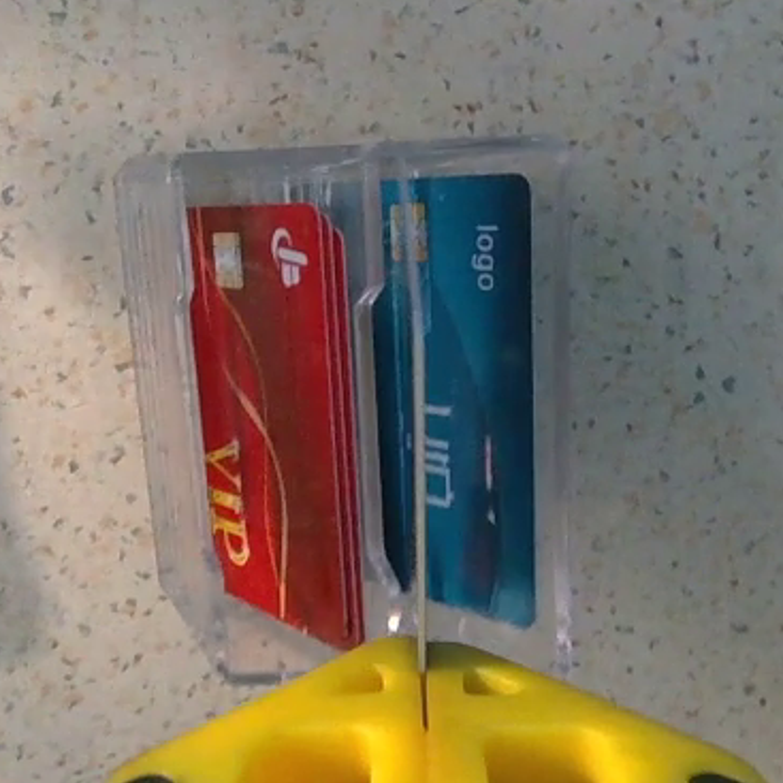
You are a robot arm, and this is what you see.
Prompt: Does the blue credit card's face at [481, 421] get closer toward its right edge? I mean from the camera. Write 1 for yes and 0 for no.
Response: 1

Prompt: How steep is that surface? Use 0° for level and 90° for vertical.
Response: 35 degrees

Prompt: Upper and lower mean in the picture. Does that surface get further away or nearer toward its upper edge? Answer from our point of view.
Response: nearer

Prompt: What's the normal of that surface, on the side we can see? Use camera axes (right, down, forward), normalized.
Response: (-0.47, 0.22, -0.86)

